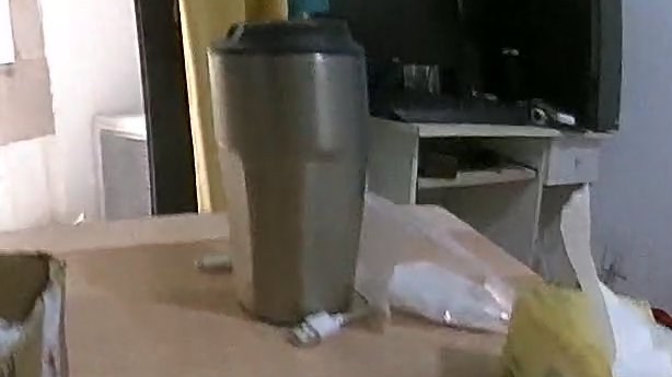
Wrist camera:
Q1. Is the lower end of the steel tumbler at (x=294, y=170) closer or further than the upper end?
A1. Further

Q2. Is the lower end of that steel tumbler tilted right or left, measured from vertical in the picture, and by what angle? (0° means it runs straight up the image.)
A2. 0°

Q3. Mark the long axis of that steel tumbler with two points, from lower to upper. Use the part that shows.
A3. (x=288, y=328) and (x=289, y=14)

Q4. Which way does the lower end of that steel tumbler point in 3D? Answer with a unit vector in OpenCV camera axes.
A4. x=-0.07, y=0.96, z=0.29

